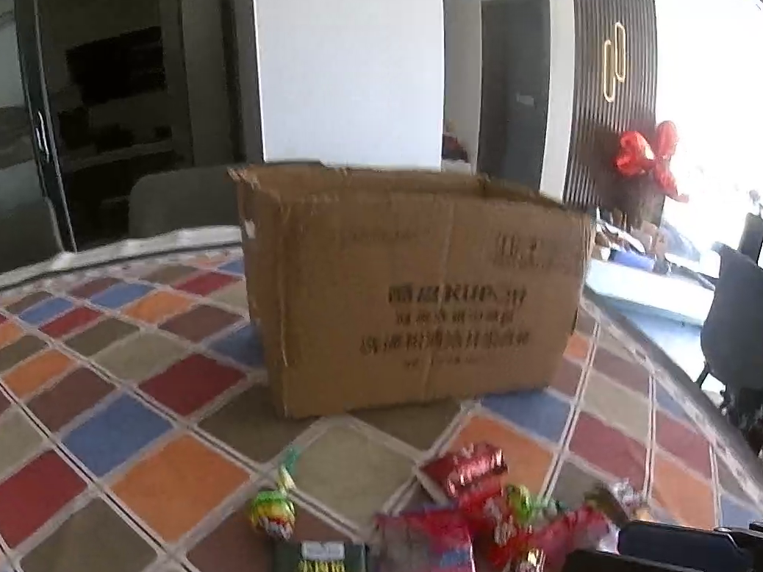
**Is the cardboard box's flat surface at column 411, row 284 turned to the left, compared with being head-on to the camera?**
No

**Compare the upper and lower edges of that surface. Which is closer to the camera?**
The upper edge

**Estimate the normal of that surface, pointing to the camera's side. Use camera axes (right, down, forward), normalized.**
(0.35, 0.39, -0.85)

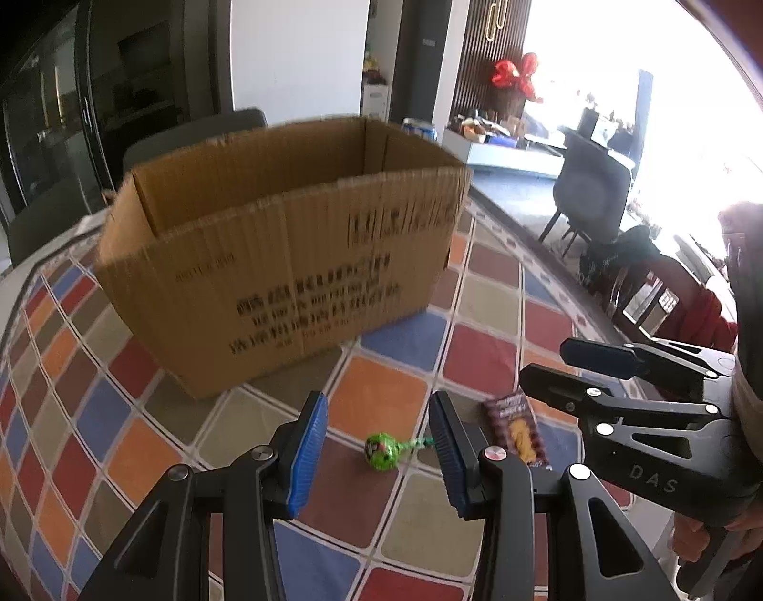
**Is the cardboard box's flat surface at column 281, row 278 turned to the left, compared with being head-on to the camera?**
No

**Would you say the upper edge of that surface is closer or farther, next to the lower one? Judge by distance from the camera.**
Closer

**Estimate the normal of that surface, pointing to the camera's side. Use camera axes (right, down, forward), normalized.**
(0.49, 0.69, -0.53)

